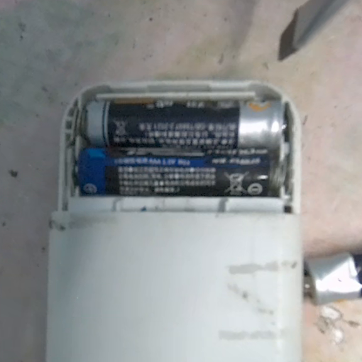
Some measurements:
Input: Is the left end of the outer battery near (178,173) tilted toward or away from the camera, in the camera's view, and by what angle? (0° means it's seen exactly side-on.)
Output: Away by 2 degrees.
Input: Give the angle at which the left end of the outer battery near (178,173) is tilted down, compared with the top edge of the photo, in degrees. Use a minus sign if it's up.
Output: -1
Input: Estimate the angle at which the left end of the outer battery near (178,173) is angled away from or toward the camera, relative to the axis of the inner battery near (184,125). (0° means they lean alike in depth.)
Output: 0 degrees.
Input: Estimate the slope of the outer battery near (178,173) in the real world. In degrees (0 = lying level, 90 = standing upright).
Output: 4 degrees.
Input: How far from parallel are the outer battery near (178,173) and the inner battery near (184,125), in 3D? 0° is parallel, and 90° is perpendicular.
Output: 0 degrees.
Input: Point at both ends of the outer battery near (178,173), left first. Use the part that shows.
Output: (77,172) and (280,175)
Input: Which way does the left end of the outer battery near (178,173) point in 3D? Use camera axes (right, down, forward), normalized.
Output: (-1.00, -0.01, 0.03)
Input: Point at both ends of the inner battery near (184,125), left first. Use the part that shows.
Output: (85,125) and (285,125)
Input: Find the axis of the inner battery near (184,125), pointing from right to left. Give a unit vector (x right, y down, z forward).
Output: (-1.00, -0.01, 0.03)
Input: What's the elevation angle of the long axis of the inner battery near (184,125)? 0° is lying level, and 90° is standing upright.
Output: 4 degrees.
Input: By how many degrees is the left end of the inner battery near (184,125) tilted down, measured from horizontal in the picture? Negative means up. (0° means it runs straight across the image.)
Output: 0
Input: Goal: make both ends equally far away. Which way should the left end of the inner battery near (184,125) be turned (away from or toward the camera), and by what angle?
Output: Turn it toward the camera by 1 degree.
